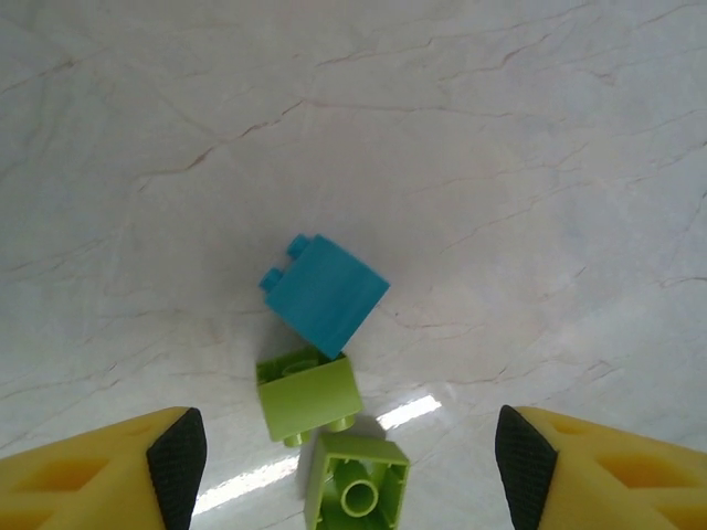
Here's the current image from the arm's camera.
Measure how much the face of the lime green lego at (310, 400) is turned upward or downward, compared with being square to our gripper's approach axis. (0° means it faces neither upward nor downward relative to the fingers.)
25 degrees up
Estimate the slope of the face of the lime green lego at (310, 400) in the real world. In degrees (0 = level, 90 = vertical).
1 degree
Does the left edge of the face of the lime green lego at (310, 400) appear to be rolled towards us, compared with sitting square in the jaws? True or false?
True
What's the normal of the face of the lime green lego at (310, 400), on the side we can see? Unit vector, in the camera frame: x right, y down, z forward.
(0.22, 0.02, -0.97)
